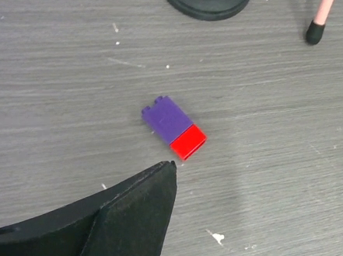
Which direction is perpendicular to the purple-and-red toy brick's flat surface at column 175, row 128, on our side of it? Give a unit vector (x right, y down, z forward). (-0.04, -0.20, -0.98)
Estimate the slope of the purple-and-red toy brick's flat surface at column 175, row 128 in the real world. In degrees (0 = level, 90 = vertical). 1°
